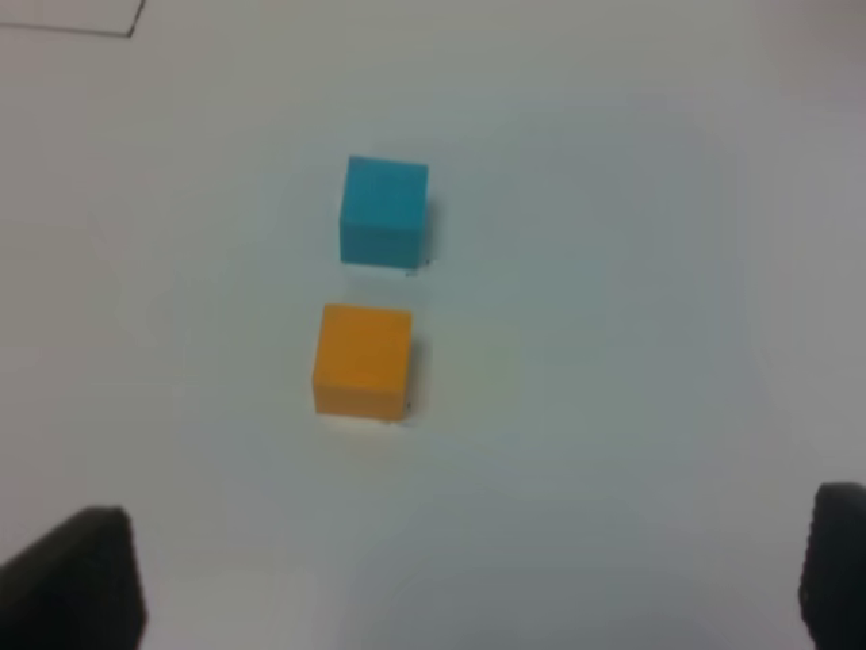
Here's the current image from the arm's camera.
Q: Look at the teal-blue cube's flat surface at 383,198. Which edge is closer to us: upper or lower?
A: Lower.
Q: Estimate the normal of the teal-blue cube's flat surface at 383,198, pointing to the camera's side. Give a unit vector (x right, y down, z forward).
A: [0.07, -0.48, -0.87]
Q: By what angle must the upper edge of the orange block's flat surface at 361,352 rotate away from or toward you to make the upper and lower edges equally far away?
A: Turn it toward me by 26 degrees.
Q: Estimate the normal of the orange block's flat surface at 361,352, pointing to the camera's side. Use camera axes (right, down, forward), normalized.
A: [0.06, -0.47, -0.88]
